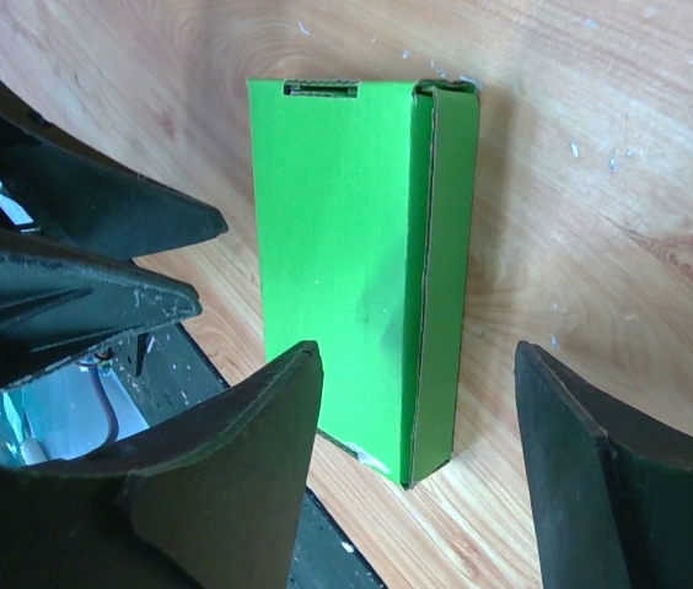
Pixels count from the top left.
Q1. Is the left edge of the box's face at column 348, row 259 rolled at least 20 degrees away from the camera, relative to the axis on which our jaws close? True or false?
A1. True.

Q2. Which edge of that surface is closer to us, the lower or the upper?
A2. Upper.

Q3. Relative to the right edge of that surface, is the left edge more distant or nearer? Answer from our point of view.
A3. More distant.

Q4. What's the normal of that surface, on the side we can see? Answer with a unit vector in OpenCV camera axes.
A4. (-0.75, 0.24, -0.61)

